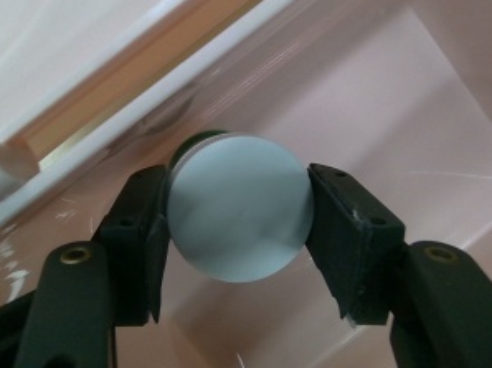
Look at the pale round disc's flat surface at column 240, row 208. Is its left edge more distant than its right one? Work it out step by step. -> Normal (right, down, forward): (0.22, 0.16, -0.96)
Result: No.
